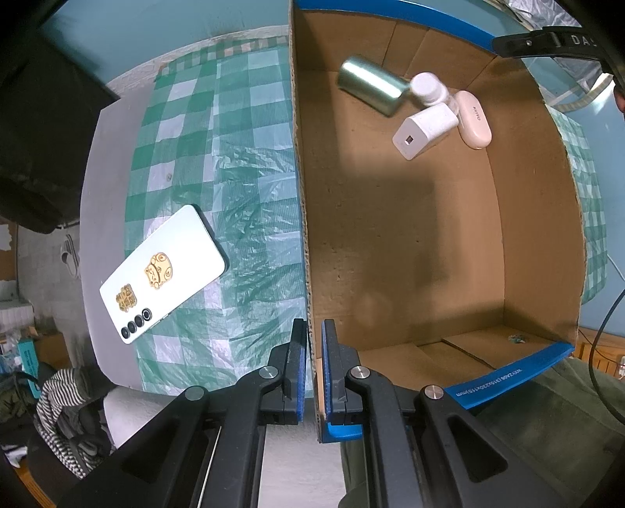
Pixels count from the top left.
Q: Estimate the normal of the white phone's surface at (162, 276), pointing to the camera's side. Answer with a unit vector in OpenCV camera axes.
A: [0.04, -0.04, -1.00]
